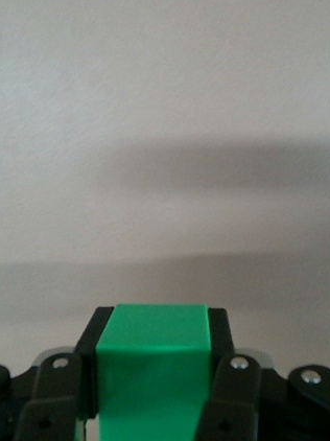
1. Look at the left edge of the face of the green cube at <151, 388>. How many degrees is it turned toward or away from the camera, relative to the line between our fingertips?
toward by 2°
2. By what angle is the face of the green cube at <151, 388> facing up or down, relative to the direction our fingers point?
down by 4°
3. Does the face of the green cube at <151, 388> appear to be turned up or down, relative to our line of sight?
down
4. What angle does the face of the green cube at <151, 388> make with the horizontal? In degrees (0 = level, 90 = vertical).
2°
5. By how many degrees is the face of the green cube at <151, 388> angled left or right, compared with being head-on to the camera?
left by 3°
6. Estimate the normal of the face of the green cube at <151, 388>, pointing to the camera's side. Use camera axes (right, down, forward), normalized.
(-0.02, 0.22, -0.98)
